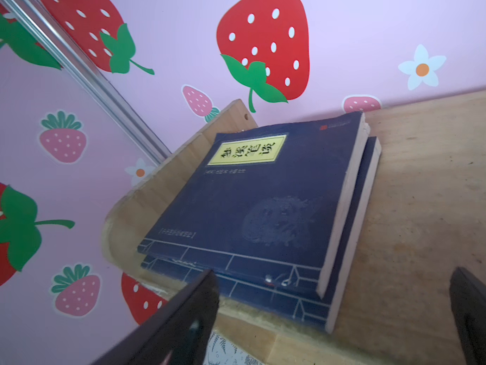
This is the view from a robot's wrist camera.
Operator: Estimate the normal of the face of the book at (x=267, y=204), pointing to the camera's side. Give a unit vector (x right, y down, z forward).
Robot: x=-0.61, y=-0.60, z=-0.52
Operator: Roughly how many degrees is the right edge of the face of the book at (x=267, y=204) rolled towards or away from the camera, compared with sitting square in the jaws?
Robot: 23 deg towards the camera
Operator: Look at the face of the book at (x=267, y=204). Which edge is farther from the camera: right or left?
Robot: the left edge
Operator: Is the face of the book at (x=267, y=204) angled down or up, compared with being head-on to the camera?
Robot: up
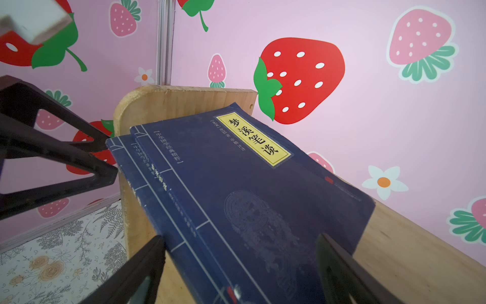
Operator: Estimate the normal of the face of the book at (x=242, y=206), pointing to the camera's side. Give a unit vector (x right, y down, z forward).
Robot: x=0.23, y=-0.77, z=-0.60
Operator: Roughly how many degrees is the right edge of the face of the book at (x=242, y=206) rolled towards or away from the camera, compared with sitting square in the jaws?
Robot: 12 deg away from the camera
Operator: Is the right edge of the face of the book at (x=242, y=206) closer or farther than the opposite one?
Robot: farther
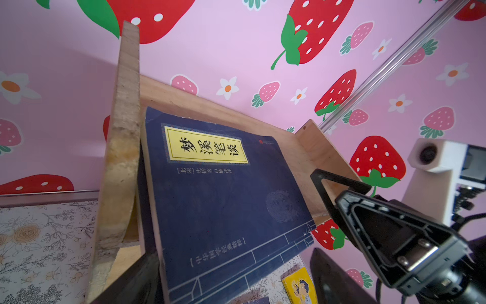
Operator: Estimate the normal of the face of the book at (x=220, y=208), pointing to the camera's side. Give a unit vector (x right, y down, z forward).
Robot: x=0.64, y=-0.53, z=-0.56
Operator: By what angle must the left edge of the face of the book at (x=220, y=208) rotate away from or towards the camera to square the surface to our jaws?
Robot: turn it 38 deg away from the camera
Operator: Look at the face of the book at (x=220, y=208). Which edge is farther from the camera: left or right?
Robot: the right edge
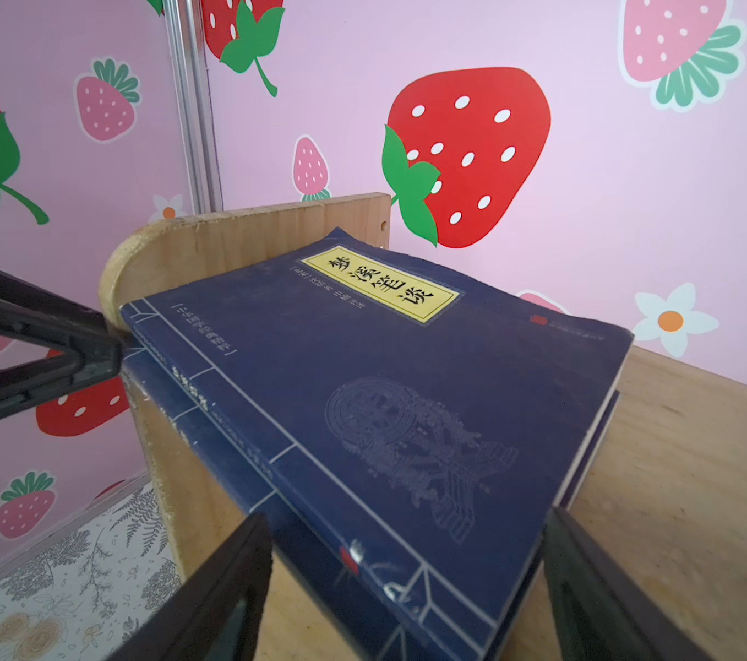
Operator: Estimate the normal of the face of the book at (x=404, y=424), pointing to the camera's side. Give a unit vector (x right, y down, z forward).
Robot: x=-0.01, y=-0.83, z=-0.56
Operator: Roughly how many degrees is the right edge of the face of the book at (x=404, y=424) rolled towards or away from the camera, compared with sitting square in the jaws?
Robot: 2 deg away from the camera
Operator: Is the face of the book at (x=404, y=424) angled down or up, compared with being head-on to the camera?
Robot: up
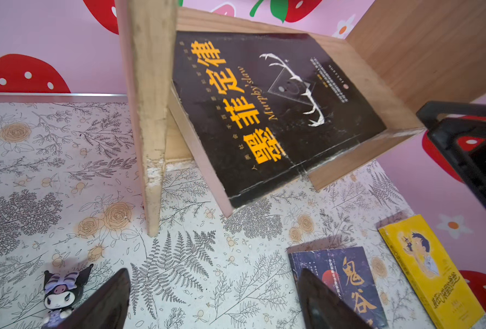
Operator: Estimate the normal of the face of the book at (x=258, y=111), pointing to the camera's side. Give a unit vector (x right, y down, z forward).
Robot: x=0.41, y=-0.48, z=-0.78
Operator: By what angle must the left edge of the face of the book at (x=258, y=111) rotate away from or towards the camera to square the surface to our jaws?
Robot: turn it 16 deg away from the camera
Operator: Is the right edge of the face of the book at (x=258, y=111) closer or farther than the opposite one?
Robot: farther
